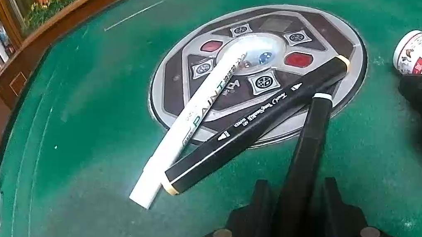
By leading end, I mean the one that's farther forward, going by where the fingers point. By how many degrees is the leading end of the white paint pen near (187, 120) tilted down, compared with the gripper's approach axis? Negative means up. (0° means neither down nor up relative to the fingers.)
-38
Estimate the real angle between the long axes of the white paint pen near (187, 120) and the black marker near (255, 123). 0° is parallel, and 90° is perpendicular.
30 degrees
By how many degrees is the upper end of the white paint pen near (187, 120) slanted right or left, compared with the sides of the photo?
34 degrees right
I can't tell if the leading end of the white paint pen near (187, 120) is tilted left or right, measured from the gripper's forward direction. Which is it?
right
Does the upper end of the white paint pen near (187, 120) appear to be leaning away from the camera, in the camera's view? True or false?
true
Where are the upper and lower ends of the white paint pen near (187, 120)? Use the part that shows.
(245, 41) and (138, 204)
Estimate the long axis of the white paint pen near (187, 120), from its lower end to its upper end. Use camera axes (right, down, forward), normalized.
(0.49, -0.76, 0.43)
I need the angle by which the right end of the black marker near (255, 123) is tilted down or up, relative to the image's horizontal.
35 degrees up
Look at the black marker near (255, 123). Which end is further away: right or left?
the right end
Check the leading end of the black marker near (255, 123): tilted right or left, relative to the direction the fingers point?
right
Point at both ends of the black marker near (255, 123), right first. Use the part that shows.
(348, 60) and (165, 188)
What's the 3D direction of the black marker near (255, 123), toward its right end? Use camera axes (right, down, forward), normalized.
(0.83, -0.55, 0.09)
